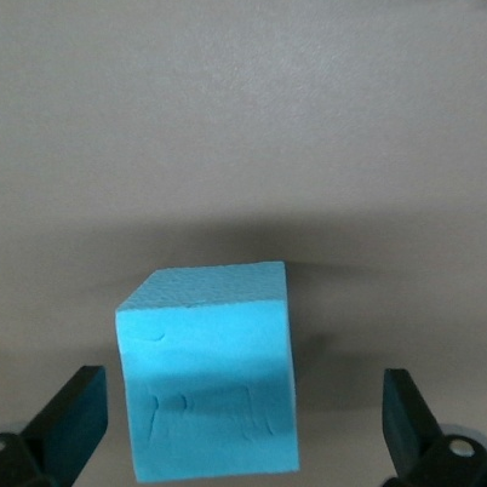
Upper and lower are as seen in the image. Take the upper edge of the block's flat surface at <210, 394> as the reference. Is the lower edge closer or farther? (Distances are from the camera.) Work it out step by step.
Normal (right, down, forward): [-0.04, 0.14, -0.99]
Result: farther
